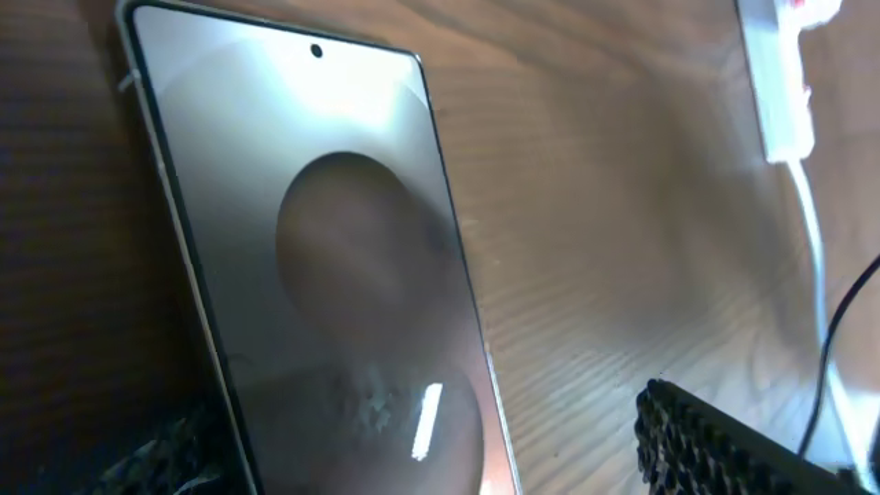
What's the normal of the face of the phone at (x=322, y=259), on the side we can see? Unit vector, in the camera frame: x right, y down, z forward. x=0.66, y=-0.12, z=-0.74
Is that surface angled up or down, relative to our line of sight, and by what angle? 6° up.
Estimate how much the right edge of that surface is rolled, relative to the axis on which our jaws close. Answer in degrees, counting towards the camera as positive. -42
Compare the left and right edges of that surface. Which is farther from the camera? The right edge.
